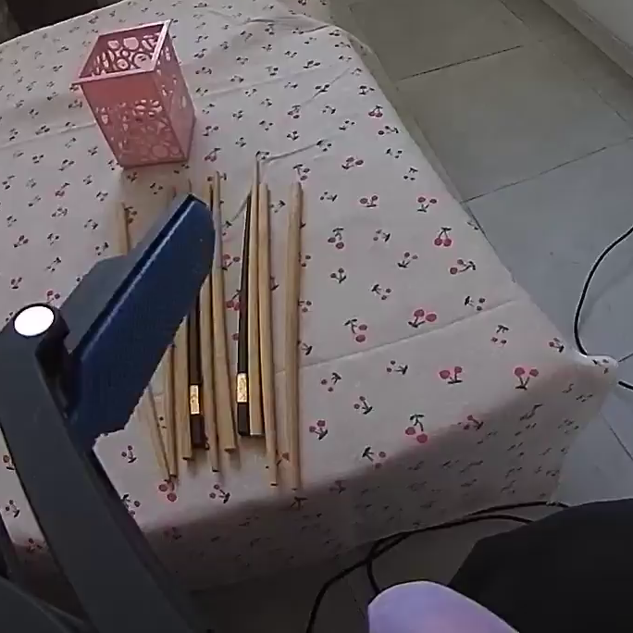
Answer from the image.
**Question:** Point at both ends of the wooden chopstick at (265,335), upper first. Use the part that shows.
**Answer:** (265,183) and (275,485)

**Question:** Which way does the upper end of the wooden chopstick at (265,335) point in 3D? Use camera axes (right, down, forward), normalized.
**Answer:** (-0.05, -0.86, 0.51)

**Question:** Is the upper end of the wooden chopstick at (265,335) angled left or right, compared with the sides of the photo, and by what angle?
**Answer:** left by 2 deg

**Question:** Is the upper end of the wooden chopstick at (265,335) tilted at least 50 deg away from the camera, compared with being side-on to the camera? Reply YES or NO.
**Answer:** NO

